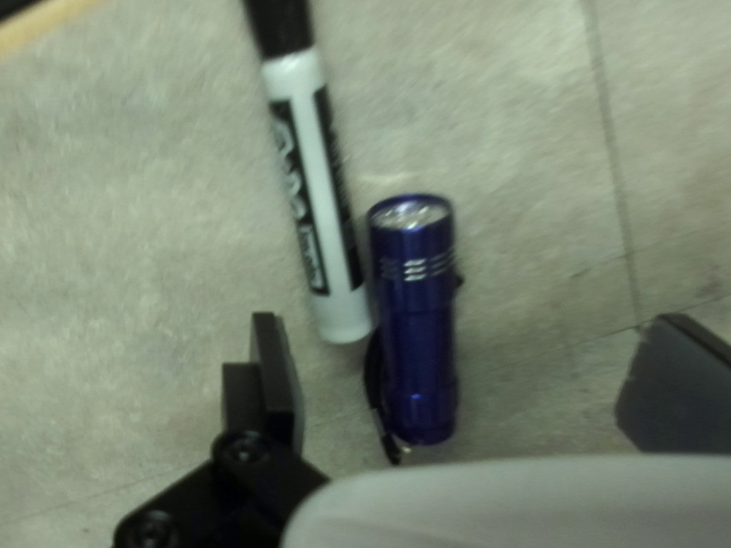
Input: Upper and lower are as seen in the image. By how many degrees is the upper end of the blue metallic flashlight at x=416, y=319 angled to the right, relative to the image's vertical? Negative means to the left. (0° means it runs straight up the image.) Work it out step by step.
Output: Ends: upper x=412, y=194; lower x=420, y=444
Result: -2
